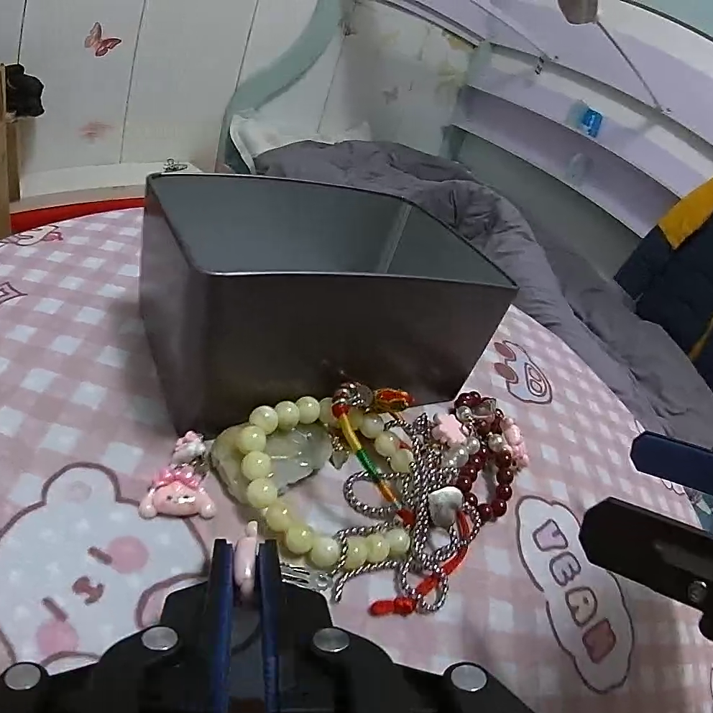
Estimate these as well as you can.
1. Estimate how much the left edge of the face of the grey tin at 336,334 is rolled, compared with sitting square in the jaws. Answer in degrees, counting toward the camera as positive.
19
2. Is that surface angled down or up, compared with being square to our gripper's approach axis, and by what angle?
down by 37°
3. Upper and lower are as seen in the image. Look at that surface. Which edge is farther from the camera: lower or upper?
lower
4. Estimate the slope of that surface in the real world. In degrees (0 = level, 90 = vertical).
89°
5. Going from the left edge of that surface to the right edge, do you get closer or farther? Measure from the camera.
farther
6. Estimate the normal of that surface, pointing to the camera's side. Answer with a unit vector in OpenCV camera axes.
(0.48, 0.64, -0.61)
